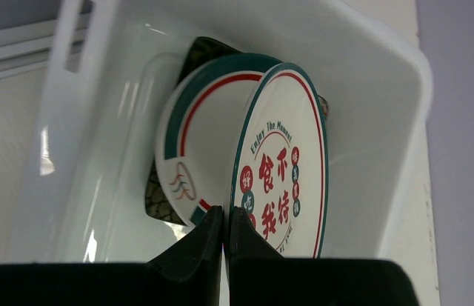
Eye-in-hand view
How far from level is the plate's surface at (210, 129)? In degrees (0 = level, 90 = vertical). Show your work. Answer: Normal (right, down, forward): [0.49, 0.20, -0.85]
Up: [0.39, 0.05, -0.92]
Result: 11°.
